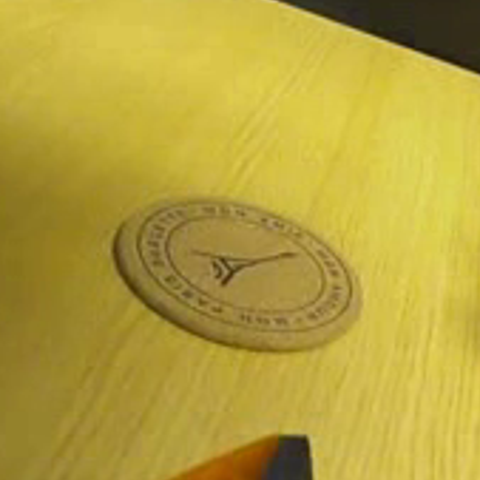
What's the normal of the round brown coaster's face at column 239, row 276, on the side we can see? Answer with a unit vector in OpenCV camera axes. [0.26, -0.79, -0.55]
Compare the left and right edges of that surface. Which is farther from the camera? right
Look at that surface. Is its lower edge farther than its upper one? no
